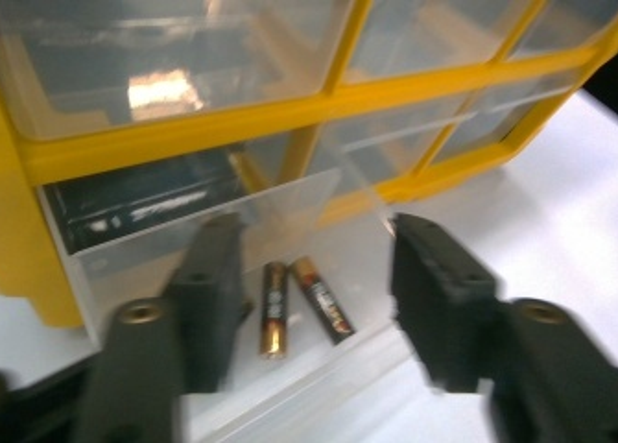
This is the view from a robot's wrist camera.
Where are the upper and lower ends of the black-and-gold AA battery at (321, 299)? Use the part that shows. (297, 261) and (345, 338)
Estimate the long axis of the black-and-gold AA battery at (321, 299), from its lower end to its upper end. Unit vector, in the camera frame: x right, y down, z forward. [-0.45, -0.65, 0.61]
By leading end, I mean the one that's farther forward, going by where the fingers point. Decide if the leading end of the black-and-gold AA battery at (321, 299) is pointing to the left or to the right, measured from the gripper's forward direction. Left.
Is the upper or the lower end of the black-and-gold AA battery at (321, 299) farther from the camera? Upper.
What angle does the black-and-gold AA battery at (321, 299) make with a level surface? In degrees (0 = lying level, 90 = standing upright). 14 deg.
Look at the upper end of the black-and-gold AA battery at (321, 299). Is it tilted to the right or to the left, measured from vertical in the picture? Left.
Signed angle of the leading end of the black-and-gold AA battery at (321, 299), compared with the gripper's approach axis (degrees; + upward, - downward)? 28
